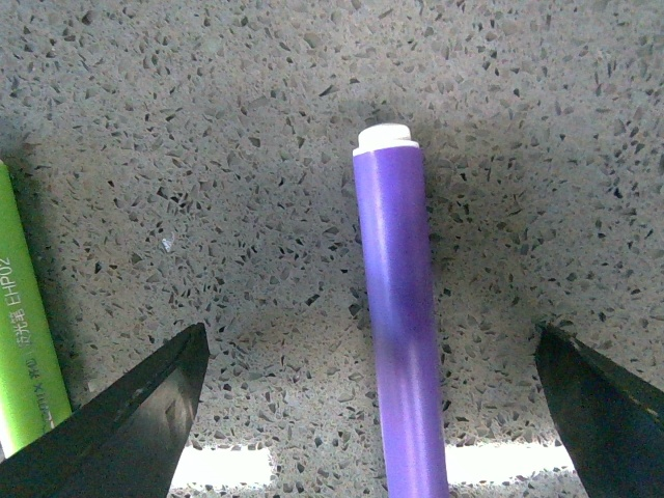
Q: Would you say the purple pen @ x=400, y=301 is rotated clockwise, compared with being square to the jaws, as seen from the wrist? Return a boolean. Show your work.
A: Ends: upper x=384, y=124; lower x=417, y=497
Axis, lower to upper (right, down, forward): (-0.11, -0.99, -0.08)
Fingers: (0.00, -0.49, 0.87)
Result: False
